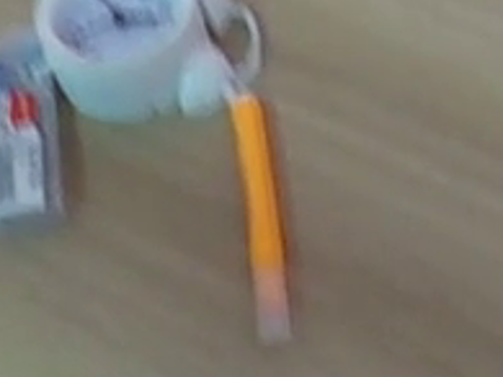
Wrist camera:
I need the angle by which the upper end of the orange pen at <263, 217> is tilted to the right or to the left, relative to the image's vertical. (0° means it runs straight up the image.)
7° to the left
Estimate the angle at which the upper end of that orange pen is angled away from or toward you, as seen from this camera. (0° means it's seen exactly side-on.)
33° away from me
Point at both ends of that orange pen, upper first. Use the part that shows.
<246, 93> and <275, 342>
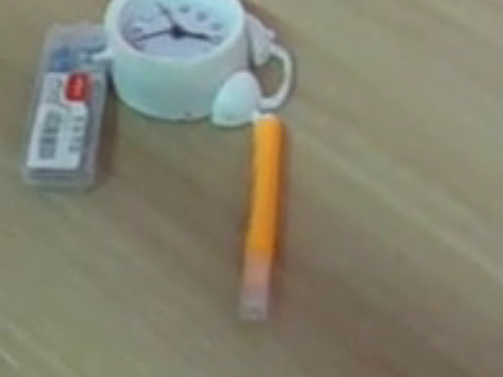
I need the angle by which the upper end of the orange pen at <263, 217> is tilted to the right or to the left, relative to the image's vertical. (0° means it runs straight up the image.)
5° to the right
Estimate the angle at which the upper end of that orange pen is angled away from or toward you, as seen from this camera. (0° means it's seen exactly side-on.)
40° away from me
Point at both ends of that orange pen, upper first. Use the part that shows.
<271, 114> and <252, 319>
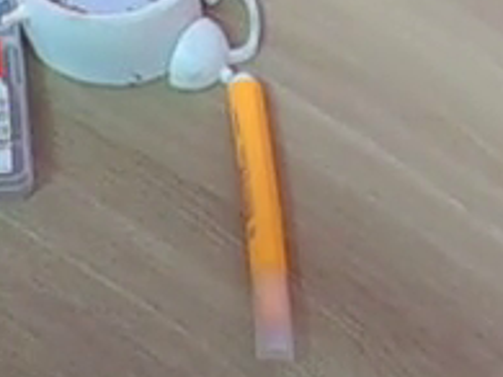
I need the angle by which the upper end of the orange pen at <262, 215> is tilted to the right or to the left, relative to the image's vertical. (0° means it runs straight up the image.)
7° to the left
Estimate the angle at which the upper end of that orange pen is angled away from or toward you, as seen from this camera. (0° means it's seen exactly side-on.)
31° away from me
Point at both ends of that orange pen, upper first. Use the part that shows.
<242, 73> and <275, 360>
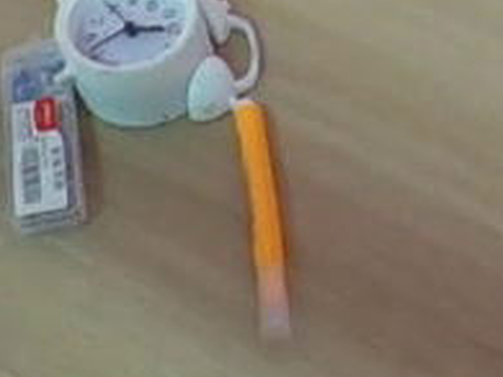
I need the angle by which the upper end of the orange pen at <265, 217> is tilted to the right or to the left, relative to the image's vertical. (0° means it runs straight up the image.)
7° to the left
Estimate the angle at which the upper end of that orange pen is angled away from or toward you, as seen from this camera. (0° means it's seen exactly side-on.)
34° away from me
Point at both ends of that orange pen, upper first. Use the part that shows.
<247, 99> and <277, 337>
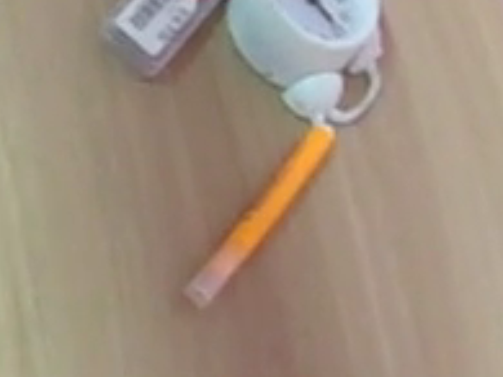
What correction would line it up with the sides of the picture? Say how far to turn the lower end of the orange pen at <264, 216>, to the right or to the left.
Turn it 38° to the right
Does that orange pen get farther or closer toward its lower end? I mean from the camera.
Closer
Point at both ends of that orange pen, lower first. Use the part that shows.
<193, 302> and <330, 127>
